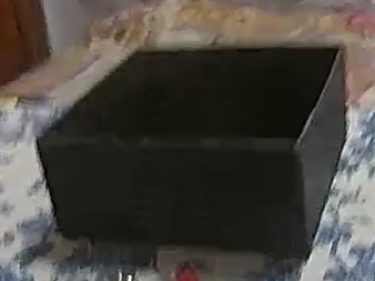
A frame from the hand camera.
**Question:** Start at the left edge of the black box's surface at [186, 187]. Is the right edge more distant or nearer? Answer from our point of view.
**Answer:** Nearer

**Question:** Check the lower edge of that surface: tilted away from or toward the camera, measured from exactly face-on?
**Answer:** Away from the camera

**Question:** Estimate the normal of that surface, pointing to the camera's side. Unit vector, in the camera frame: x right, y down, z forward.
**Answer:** [-0.33, 0.47, -0.82]

